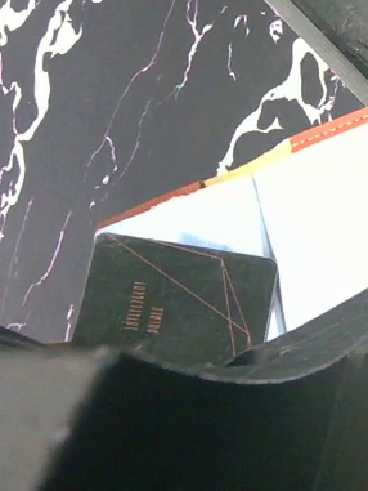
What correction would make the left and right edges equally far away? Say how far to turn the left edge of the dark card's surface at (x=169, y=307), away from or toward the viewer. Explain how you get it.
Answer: Normal (right, down, forward): x=-0.34, y=-0.10, z=-0.94
Result: turn it 21° toward the viewer
